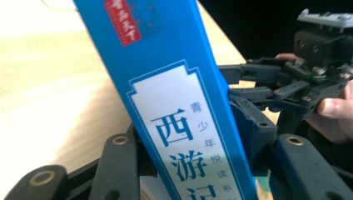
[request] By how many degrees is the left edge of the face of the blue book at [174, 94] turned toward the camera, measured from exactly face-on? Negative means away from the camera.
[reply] -6
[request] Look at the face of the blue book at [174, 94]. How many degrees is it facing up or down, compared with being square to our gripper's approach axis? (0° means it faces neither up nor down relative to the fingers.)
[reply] 2° down
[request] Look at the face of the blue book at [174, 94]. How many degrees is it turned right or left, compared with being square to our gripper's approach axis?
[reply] 5° left
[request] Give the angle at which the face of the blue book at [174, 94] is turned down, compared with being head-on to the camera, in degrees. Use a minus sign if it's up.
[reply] 18
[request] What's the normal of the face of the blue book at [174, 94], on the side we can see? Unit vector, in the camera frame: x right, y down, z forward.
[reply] [-0.08, 0.34, -0.94]
